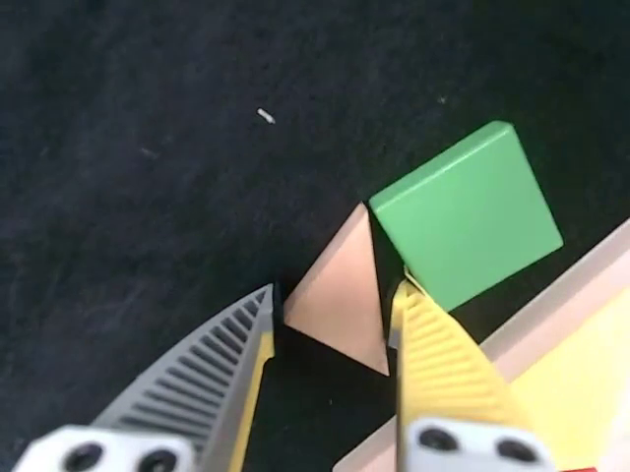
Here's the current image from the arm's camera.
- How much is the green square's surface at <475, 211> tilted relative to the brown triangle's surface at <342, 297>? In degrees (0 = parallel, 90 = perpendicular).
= 3°.
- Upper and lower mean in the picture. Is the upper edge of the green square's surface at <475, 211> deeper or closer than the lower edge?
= Closer.
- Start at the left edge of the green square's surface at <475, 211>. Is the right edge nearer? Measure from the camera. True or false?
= False.
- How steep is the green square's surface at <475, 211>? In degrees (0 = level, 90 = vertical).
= 2°.
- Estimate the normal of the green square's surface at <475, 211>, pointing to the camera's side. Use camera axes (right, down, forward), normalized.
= (0.10, 0.33, -0.94)
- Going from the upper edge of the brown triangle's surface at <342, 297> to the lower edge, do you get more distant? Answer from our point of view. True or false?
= True.
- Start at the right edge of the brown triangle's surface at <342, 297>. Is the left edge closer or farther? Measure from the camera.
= Closer.
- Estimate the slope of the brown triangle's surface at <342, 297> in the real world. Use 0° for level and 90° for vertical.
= 1°.
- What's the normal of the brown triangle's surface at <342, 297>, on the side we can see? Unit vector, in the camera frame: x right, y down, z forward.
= (0.11, 0.37, -0.92)
